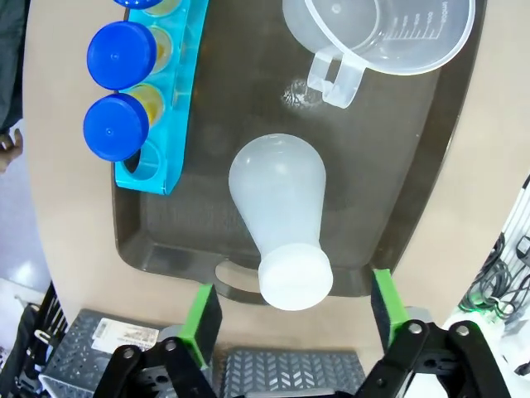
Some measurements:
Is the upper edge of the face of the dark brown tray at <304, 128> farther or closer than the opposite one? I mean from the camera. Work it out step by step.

Normal (right, down, forward): [0.04, 0.46, -0.89]
Result: Closer.

